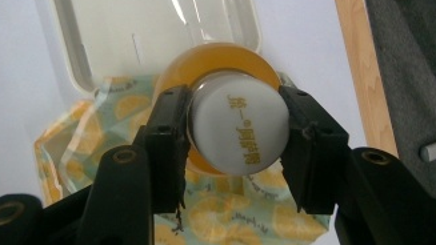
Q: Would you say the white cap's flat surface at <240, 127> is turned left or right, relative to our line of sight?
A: right
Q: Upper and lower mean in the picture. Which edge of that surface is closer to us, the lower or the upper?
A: the upper edge
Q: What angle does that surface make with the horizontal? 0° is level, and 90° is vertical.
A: 14 degrees
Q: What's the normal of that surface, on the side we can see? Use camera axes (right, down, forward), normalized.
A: x=0.10, y=0.13, z=-0.99
